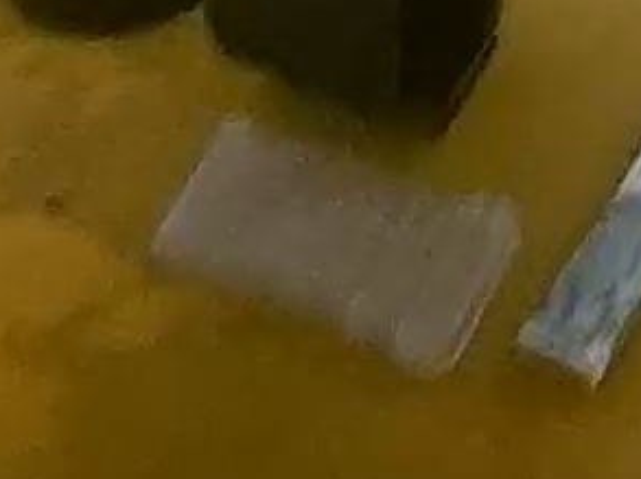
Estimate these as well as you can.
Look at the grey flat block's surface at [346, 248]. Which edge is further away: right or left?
left

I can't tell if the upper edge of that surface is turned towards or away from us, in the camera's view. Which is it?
away

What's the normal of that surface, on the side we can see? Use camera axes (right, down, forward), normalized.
(-0.30, -0.44, -0.85)

